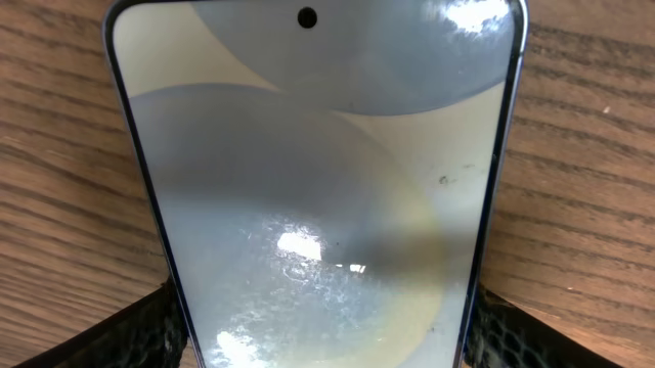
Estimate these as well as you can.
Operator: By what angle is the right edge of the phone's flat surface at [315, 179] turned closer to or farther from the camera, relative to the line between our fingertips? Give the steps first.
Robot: Normal (right, down, forward): x=-0.04, y=0.40, z=-0.91
Line between the fingertips: x=1.00, y=0.01, z=0.00
Result: 2 degrees closer
